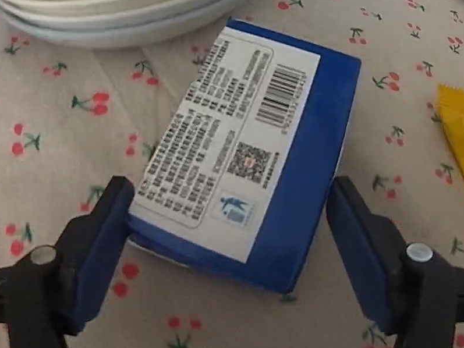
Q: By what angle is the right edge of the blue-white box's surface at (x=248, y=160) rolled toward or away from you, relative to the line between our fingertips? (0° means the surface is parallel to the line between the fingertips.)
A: 1° toward me.
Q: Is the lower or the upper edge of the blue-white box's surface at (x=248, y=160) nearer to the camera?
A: The lower edge.
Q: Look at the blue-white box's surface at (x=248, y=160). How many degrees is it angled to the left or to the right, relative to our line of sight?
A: 3° to the right.
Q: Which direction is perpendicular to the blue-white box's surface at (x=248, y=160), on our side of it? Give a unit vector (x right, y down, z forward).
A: (0.01, -0.34, -0.94)
